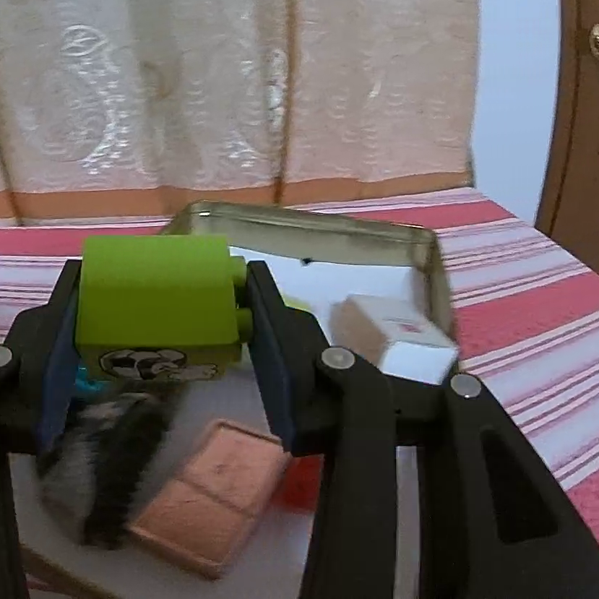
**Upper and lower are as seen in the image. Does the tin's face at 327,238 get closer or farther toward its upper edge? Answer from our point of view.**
closer

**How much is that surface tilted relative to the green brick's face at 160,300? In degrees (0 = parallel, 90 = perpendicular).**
54°

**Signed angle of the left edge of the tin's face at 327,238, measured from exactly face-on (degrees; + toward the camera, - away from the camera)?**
-5

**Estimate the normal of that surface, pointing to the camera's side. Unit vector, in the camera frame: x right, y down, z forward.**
x=-0.14, y=0.42, z=-0.90

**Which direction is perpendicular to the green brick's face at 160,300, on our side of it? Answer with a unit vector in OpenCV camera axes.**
x=0.26, y=-0.39, z=-0.88

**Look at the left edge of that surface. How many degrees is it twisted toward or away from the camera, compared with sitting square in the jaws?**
0°

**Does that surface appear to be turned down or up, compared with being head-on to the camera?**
up

